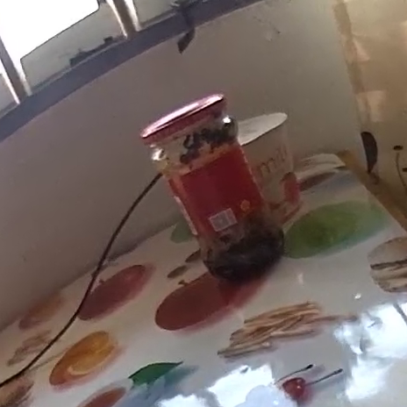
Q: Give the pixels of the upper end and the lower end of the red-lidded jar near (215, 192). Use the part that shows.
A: (176, 110) and (256, 275)
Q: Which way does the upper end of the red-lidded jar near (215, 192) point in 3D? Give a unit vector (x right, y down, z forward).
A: [-0.45, -0.86, -0.23]
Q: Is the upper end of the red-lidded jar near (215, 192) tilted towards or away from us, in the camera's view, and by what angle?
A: towards by 13 degrees
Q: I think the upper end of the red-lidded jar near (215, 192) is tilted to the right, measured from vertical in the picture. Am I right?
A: no
